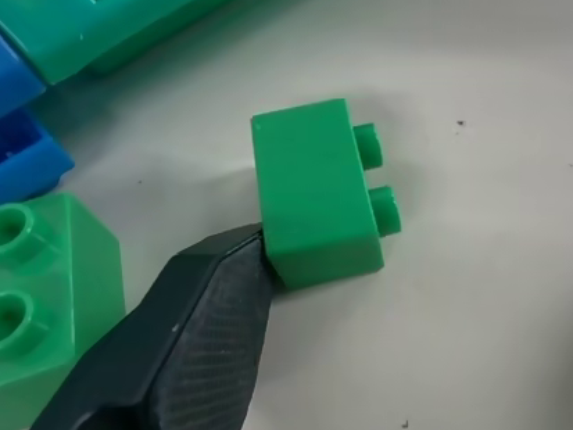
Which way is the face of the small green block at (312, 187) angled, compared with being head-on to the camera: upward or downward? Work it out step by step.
Normal (right, down, forward): x=-0.14, y=-0.35, z=-0.92
Result: Upward.
